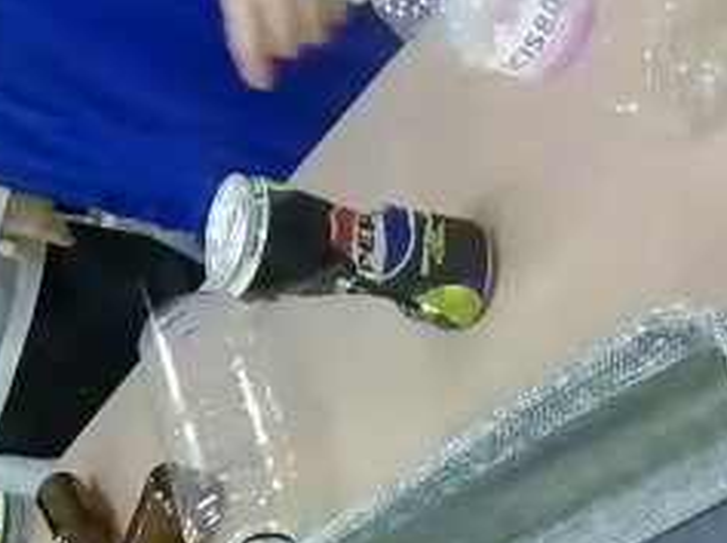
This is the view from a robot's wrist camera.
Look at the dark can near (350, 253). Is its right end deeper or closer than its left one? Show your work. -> Ends: right (494, 275); left (205, 234)
Axis, left to right (right, down, forward): x=0.89, y=0.12, z=0.43
Result: Deeper
